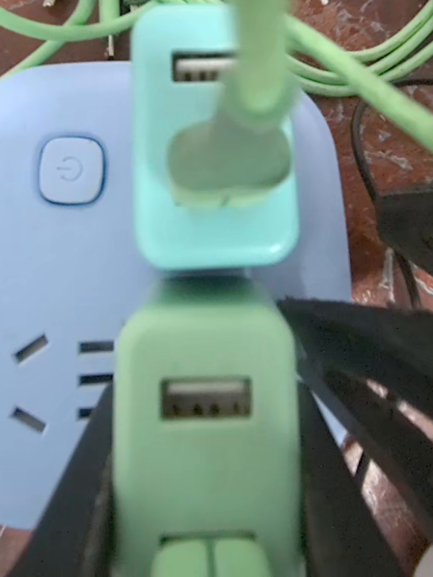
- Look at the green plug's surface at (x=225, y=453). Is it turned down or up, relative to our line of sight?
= down
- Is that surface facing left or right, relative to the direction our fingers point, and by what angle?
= right by 5 degrees
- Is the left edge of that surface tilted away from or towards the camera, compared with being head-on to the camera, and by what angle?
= towards by 7 degrees
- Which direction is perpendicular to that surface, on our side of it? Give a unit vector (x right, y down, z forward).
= [0.09, 0.12, -0.99]
